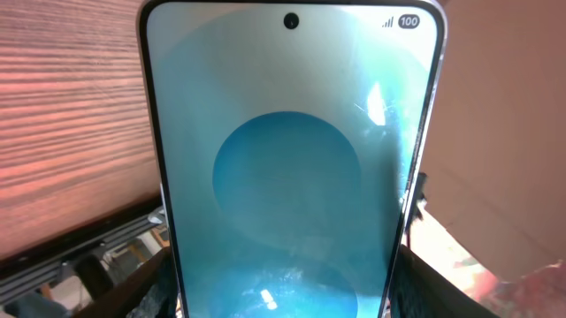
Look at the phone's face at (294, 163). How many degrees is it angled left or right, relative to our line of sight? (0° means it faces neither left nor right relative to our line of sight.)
3 degrees right.
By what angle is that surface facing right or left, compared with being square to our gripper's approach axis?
0 degrees.
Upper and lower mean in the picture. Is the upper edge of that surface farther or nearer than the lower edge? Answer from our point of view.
Nearer.
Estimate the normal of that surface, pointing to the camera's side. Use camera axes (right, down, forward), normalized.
x=0.00, y=0.35, z=-0.94
